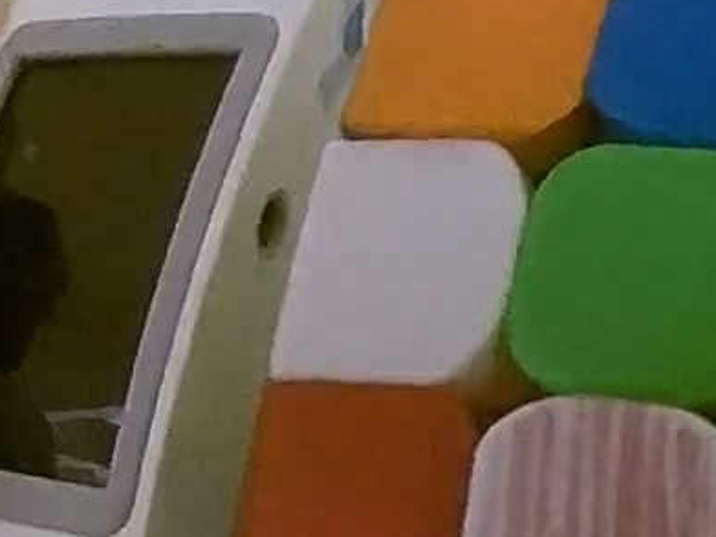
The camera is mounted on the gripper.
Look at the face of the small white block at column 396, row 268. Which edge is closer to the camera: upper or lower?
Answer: lower
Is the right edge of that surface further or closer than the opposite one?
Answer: closer
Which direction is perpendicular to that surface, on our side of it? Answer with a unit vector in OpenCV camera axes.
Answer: x=-0.36, y=-0.30, z=-0.88
